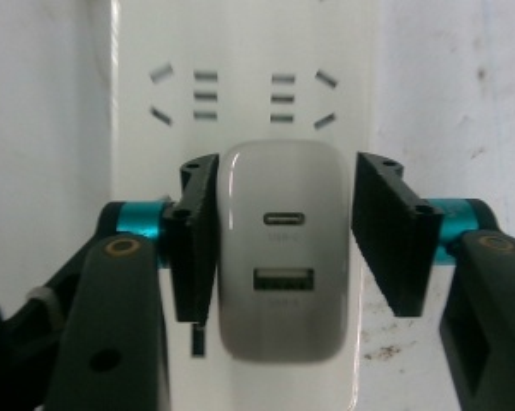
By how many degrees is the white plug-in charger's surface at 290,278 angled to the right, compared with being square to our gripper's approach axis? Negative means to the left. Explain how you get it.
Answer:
Normal (right, down, forward): x=-0.08, y=0.12, z=-0.99
Fingers: x=0.00, y=-0.31, z=0.95
Result: -5
